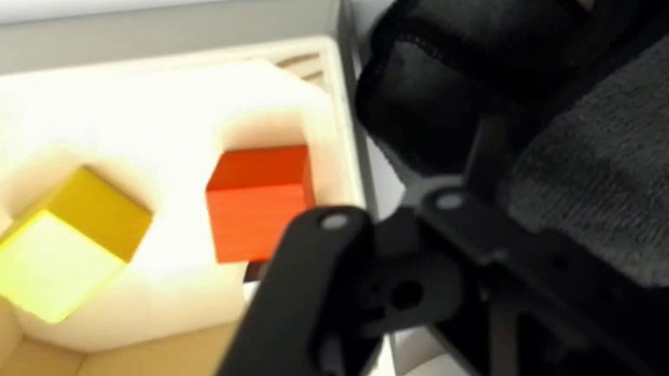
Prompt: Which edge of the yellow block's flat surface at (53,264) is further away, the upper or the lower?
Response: the lower edge

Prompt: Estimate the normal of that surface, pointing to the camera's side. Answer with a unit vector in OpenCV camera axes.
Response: [0.04, 0.46, -0.89]

